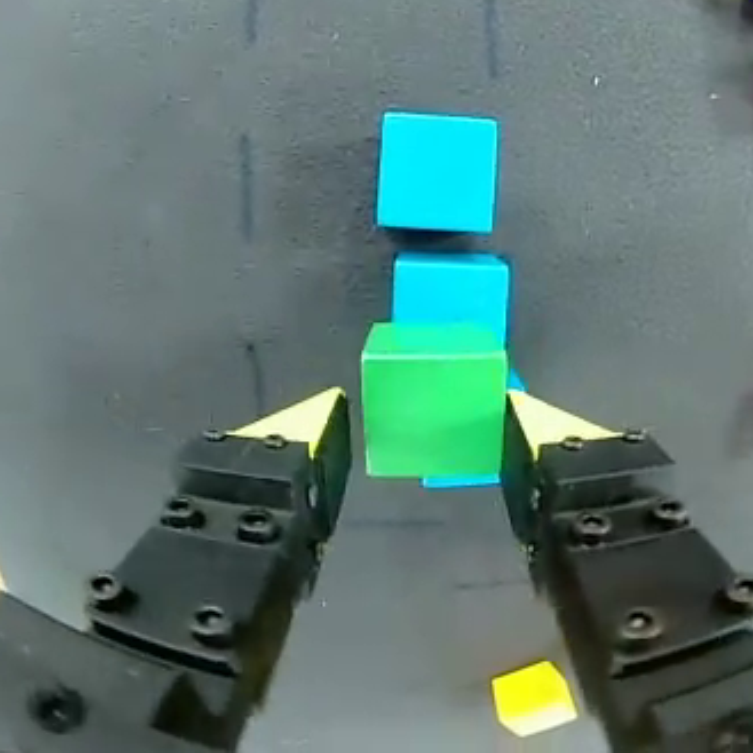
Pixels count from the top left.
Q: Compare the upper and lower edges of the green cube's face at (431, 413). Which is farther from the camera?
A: The lower edge
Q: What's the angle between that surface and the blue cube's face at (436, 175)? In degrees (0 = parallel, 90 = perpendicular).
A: 0 degrees
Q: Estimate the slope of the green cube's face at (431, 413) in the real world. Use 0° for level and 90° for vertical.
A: 1 degree
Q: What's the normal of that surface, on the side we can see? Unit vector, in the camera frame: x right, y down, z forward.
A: x=-0.06, y=0.31, z=-0.95
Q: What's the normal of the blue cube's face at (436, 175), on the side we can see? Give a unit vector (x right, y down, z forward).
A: x=-0.06, y=0.32, z=-0.95
